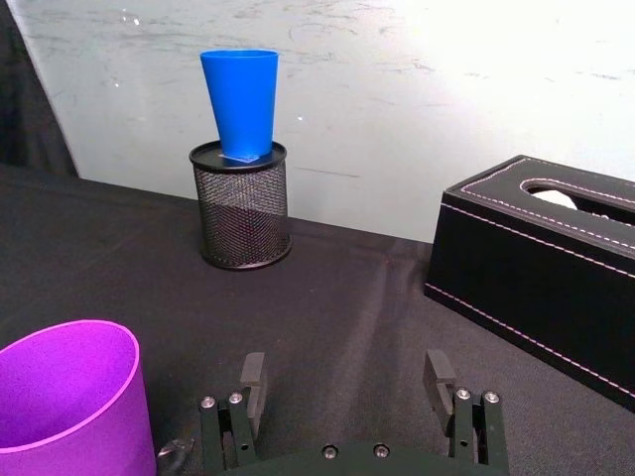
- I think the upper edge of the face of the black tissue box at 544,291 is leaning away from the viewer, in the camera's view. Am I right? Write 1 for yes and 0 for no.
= 0
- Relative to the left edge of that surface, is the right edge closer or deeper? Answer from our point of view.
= Closer.
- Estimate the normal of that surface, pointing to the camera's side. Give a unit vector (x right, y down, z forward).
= (-0.73, 0.35, -0.58)
